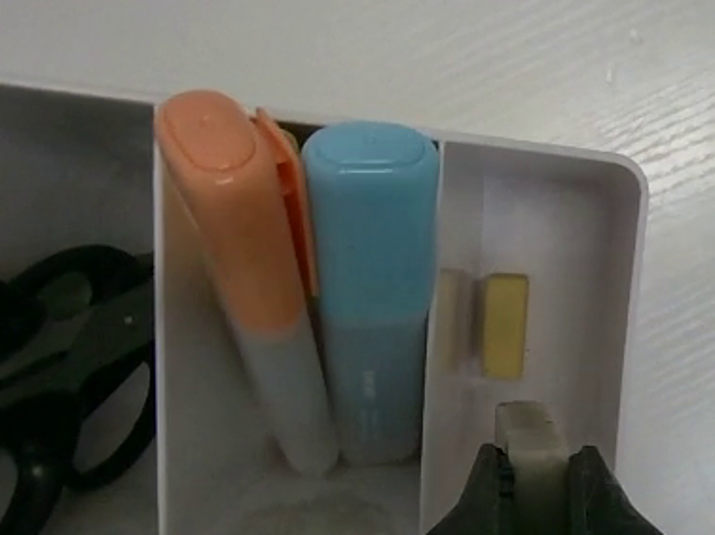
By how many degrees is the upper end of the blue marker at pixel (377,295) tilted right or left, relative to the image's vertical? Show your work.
Ends: upper (374,122); lower (381,463)
Result: left by 1 deg
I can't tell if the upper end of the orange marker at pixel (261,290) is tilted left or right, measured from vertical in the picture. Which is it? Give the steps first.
Ends: upper (205,89); lower (315,476)
Result: left
